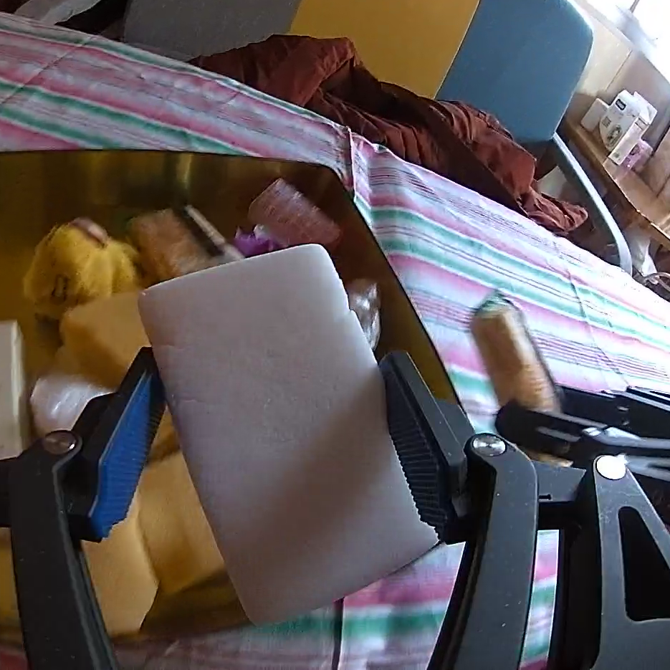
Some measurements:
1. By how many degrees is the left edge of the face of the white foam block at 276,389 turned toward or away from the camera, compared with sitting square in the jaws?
5 degrees toward the camera
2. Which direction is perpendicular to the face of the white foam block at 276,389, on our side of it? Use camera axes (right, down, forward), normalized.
(0.23, -0.25, -0.94)
